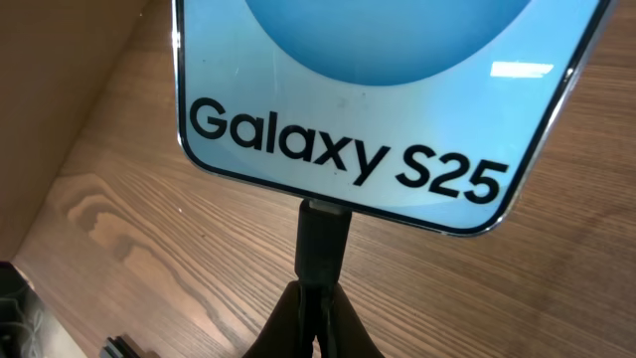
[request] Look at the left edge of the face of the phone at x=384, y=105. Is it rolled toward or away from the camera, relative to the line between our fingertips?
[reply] away
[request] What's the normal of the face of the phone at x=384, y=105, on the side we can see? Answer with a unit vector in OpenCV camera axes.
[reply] [-0.18, 0.30, -0.94]
